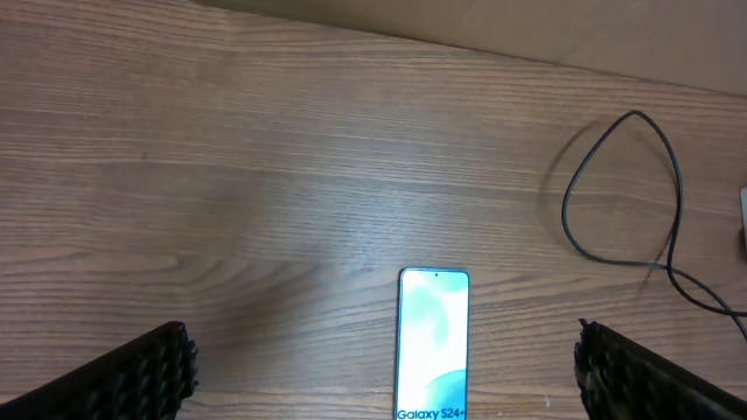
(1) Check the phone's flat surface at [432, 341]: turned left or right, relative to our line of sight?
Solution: Right
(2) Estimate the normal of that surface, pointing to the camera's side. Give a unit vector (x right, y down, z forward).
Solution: x=0.17, y=-0.10, z=-0.98
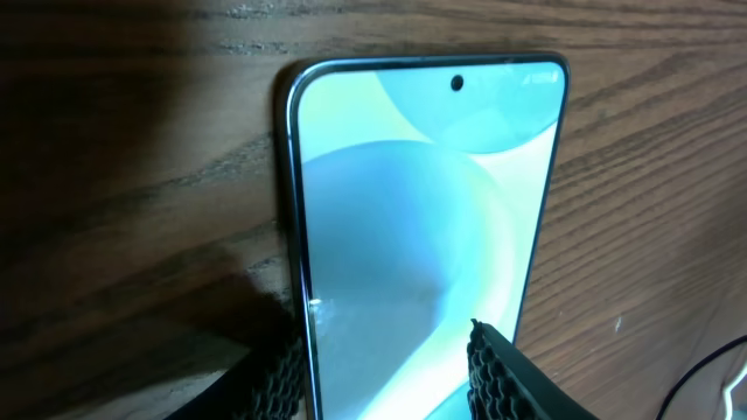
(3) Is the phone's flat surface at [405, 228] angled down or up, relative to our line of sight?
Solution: Down
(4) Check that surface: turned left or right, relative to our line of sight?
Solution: Right
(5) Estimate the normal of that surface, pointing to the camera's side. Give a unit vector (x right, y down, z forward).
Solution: x=0.46, y=0.37, z=-0.81
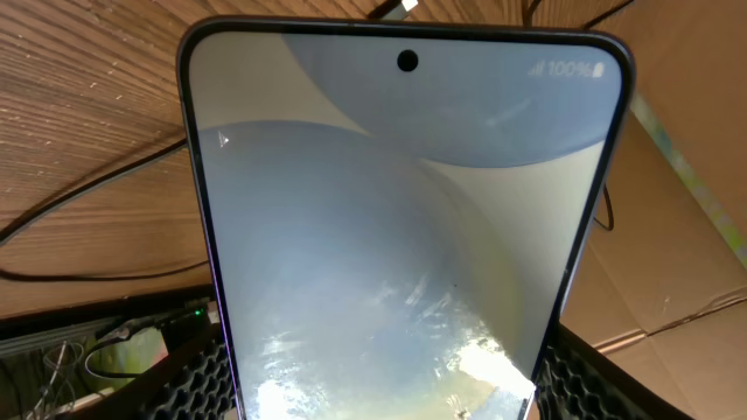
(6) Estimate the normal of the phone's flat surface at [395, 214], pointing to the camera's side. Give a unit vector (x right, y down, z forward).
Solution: x=-0.06, y=0.42, z=-0.90
